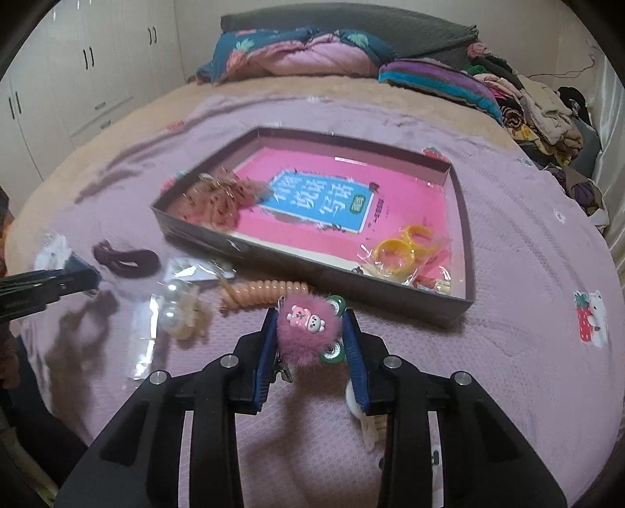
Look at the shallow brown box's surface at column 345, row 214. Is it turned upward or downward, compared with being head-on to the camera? Up
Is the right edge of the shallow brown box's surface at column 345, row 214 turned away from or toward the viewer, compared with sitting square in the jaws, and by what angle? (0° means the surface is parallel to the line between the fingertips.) 1° toward
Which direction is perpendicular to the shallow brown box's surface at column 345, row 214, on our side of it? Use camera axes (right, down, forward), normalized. (0.00, -0.65, -0.76)
